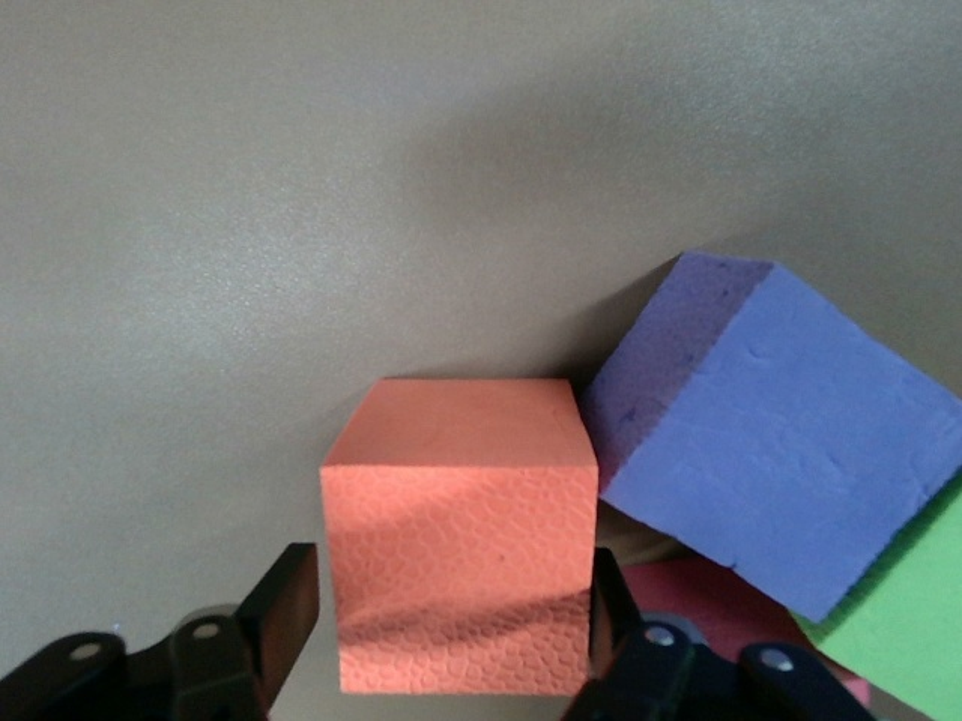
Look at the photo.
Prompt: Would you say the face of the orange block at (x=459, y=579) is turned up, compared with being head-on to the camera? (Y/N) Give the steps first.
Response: Normal (right, down, forward): [-0.02, 0.22, -0.97]
Result: N

